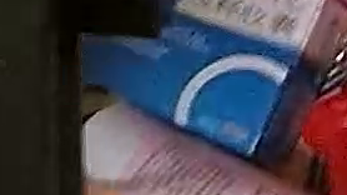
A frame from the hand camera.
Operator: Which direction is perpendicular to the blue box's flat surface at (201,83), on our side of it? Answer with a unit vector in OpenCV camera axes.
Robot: [-0.52, -0.23, -0.82]
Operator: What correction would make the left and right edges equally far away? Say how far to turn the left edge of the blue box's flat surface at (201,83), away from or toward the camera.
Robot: turn it toward the camera by 31 degrees
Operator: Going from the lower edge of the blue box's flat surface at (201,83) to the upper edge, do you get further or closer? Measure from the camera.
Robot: further
